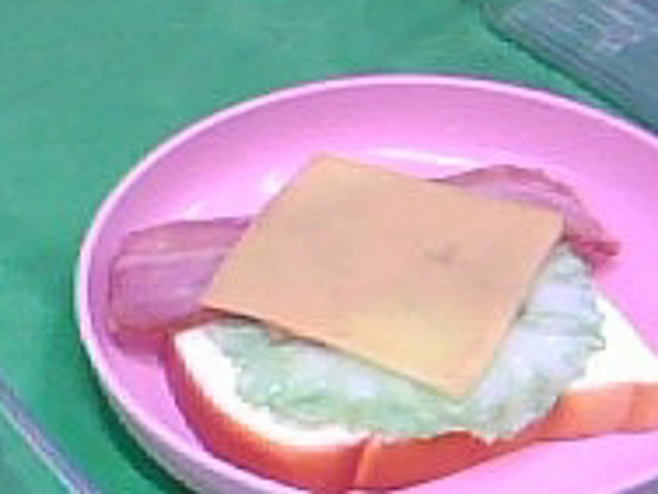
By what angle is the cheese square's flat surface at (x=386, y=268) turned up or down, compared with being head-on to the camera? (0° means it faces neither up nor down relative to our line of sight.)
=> 51° up
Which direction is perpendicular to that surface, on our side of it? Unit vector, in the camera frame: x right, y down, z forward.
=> x=0.04, y=-0.78, z=-0.62
